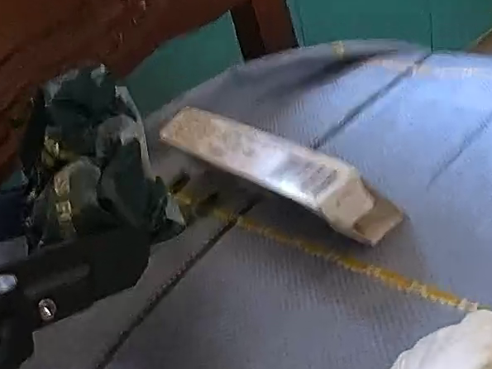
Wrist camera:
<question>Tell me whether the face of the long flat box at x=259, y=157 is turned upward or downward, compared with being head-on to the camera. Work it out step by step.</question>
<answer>Normal (right, down, forward): (-0.42, -0.71, -0.56)
Result: Up</answer>
